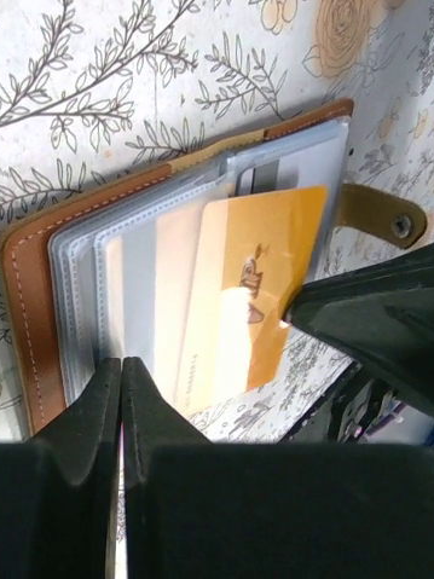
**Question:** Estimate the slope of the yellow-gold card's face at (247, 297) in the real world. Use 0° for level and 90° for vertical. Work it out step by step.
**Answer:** Normal (right, down, forward): [0.68, 0.43, -0.59]
Up: [0.77, 0.38, -0.51]
Result: 7°

